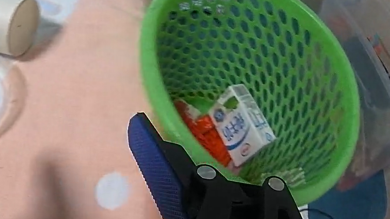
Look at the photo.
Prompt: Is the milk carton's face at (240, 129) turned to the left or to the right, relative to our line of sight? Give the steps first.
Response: Normal (right, down, forward): [-0.68, 0.09, -0.72]
Result: To the left.

